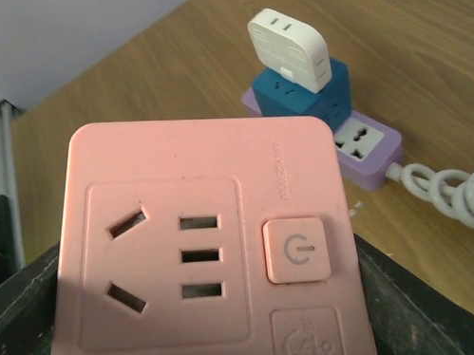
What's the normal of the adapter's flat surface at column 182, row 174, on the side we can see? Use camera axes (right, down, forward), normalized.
[0.15, -0.24, -0.96]
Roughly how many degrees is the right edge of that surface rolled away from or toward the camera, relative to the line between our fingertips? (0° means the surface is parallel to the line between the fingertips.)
Away from the camera by 5 degrees.
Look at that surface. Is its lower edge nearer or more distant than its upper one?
Nearer.
